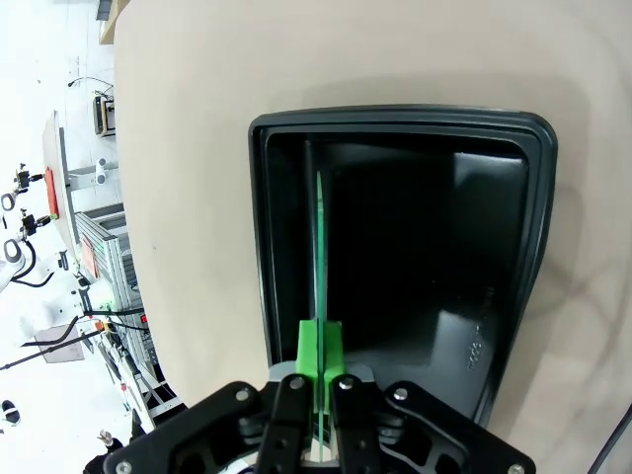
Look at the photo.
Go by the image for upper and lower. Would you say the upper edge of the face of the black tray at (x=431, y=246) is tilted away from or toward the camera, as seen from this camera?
toward the camera

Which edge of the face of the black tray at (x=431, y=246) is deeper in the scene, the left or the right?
the left edge

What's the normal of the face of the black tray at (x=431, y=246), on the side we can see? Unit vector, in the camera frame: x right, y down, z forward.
x=-0.69, y=0.22, z=-0.69

